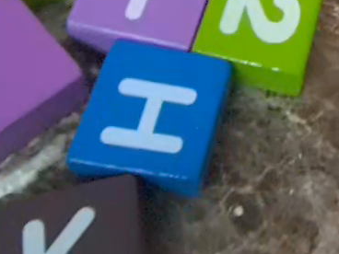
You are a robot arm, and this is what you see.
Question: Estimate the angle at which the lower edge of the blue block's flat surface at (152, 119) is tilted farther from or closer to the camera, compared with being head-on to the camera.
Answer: 20° closer

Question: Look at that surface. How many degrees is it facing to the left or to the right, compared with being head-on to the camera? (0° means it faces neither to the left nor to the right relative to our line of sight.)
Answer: 6° left

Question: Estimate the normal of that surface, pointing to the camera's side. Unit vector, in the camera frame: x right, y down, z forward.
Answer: [-0.08, -0.33, -0.94]

